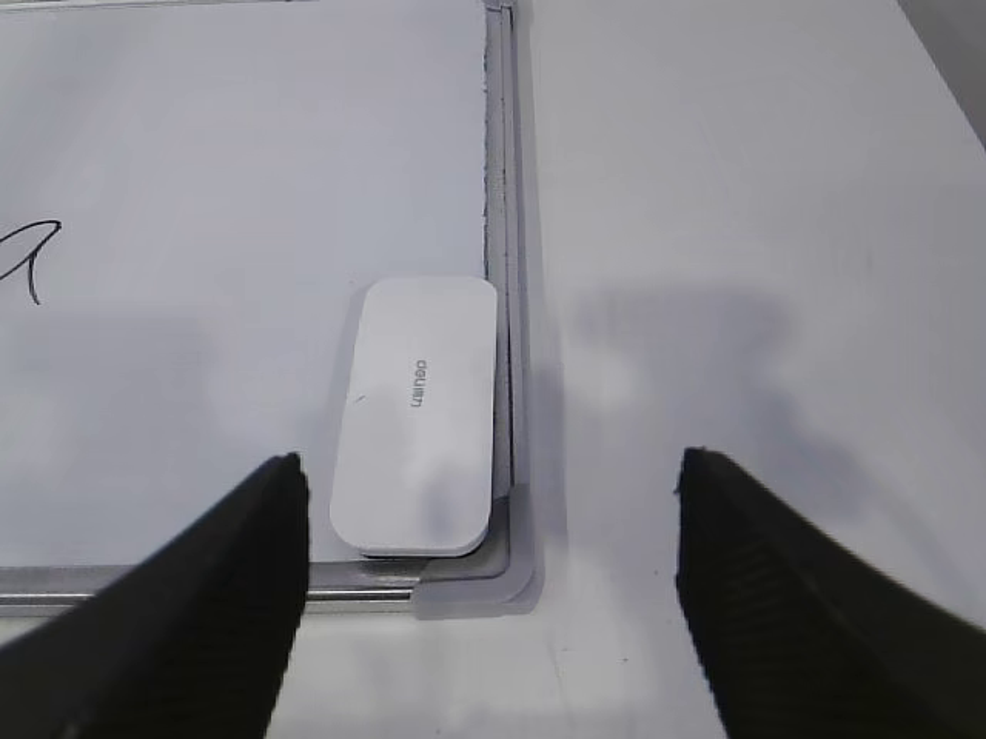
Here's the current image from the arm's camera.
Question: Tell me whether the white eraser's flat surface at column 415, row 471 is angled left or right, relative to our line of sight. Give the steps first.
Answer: Normal (right, down, forward): [-0.08, -0.57, -0.82]
Result: left

